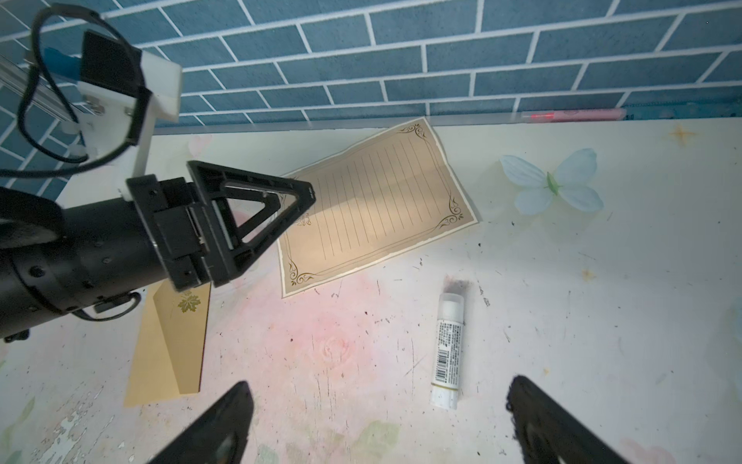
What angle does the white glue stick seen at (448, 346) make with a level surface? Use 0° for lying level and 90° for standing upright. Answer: 0°
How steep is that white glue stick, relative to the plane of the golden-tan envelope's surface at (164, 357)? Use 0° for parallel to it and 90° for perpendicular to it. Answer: 1°
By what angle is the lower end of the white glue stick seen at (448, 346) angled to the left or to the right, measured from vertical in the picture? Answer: left by 3°
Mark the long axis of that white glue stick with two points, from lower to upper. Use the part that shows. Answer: (445, 409) and (452, 290)
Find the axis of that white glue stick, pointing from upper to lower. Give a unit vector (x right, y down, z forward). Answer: x=-0.17, y=0.90, z=-0.39
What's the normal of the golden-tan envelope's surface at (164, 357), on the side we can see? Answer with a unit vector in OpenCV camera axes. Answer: x=-0.26, y=-0.41, z=-0.87
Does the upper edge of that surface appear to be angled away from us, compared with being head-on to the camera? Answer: yes
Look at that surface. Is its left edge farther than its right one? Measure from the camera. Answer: yes
